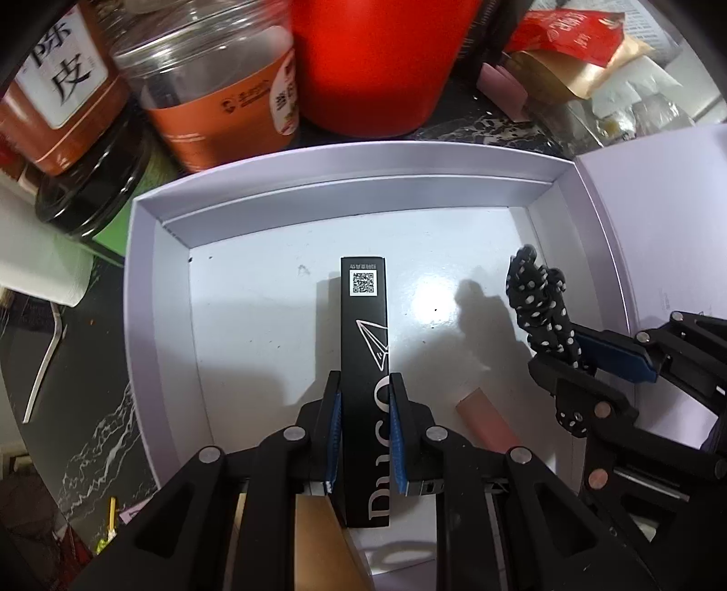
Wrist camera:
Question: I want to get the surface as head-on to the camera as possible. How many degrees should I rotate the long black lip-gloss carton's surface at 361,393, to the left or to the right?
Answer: turn it left by 3°

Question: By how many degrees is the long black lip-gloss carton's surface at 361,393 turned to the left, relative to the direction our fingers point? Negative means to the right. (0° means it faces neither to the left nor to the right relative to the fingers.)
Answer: -3

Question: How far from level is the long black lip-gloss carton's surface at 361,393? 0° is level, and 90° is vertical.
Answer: 4°

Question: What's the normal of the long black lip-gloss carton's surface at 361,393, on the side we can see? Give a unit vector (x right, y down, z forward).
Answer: (0.06, -0.25, -0.97)

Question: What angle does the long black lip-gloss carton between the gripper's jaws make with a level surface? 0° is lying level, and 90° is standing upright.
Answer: 2°

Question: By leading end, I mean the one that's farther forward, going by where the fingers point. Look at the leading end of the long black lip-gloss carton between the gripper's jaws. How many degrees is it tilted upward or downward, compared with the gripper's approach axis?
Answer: up by 63°

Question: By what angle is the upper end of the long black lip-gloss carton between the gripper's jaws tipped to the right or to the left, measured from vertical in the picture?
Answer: left by 1°

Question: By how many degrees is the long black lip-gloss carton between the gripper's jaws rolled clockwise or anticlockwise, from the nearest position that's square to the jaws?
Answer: anticlockwise by 1°

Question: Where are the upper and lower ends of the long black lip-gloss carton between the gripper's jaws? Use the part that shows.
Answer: 363,257 and 365,527

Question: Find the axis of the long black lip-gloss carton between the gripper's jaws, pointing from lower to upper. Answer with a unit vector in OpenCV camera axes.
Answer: (-0.01, -0.97, 0.25)

